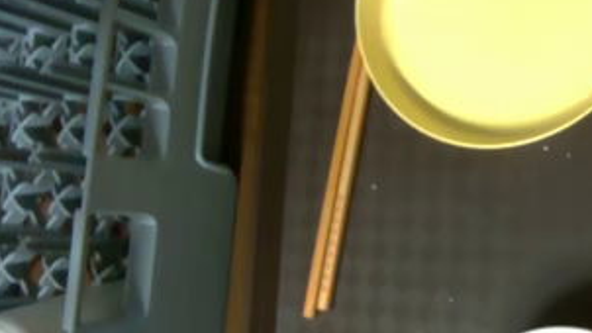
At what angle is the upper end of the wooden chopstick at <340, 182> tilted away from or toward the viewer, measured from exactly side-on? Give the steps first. Ends: upper <365, 47>; lower <315, 318>
Axis, lower to upper (right, down, forward): (0.18, -0.98, -0.01)
Result: Toward by 2 degrees
